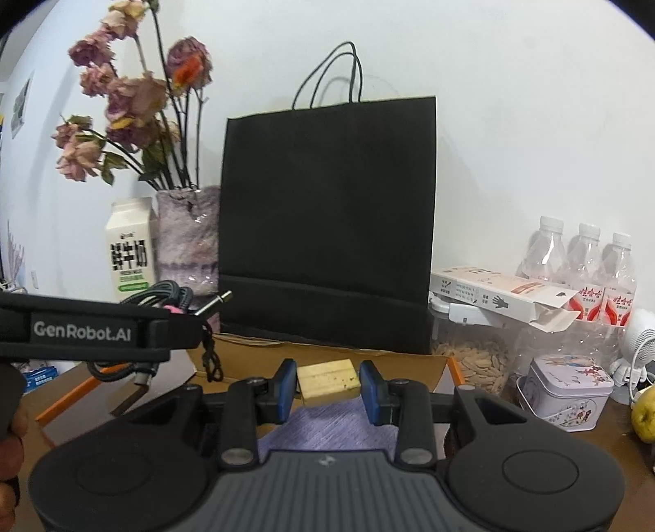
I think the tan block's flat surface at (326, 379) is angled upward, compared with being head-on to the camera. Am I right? Yes.
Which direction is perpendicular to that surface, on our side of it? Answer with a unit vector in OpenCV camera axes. (0.05, -0.89, -0.44)
